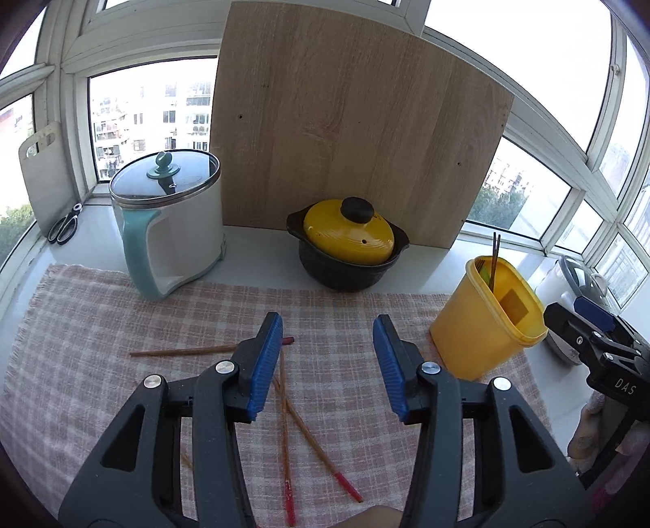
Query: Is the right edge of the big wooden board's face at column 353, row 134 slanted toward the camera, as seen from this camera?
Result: No.
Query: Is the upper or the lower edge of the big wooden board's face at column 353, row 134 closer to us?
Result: Upper.
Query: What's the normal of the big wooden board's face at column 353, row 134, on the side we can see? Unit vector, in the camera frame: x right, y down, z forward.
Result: (0.13, 0.65, -0.75)
